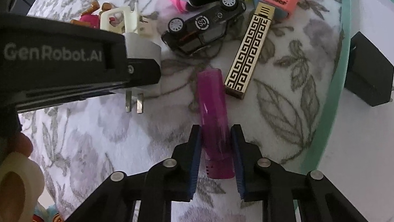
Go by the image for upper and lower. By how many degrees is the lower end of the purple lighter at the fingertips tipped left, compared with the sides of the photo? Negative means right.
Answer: -8
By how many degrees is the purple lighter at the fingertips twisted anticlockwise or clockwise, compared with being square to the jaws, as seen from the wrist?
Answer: 9° anticlockwise
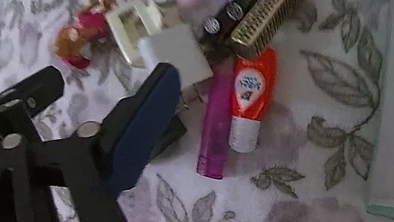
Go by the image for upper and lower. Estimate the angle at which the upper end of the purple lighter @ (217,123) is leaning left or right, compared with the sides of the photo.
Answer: 8° right
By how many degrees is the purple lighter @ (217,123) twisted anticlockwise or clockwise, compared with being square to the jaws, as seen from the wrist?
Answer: 7° clockwise
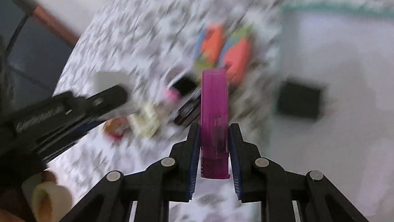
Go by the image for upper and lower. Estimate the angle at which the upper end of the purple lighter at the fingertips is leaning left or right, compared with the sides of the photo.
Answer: 1° right
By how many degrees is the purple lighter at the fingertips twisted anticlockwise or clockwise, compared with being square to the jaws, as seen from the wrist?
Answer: 1° clockwise
